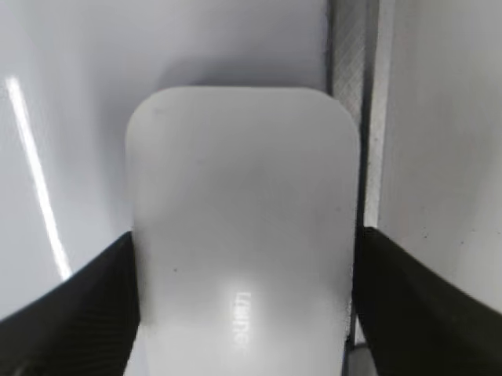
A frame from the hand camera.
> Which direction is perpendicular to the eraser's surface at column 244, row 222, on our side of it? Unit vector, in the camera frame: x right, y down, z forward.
x=0.02, y=0.28, z=-0.96
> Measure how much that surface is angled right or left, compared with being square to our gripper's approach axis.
0 degrees
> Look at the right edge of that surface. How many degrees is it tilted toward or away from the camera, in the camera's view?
0 degrees
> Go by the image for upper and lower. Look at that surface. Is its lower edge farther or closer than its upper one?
Farther
